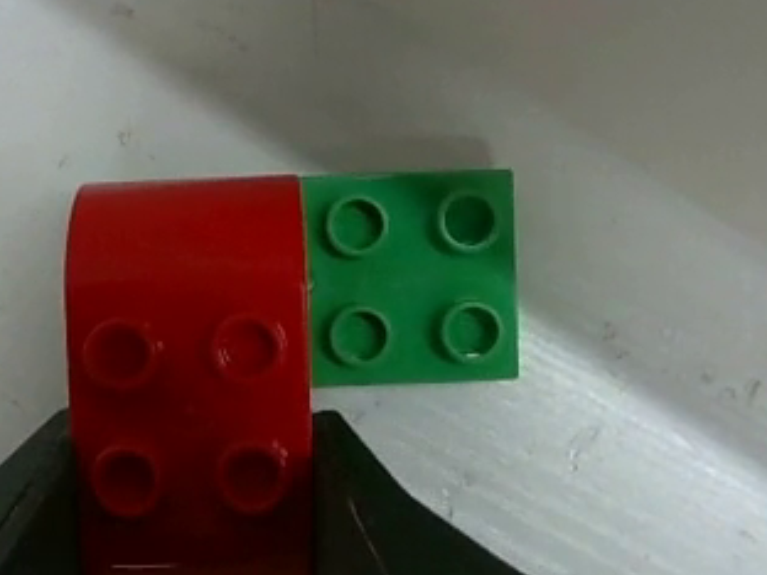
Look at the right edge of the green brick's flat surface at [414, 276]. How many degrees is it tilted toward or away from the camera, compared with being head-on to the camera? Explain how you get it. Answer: Normal (right, down, forward): (0.11, 0.01, -0.99)
Result: 8° away
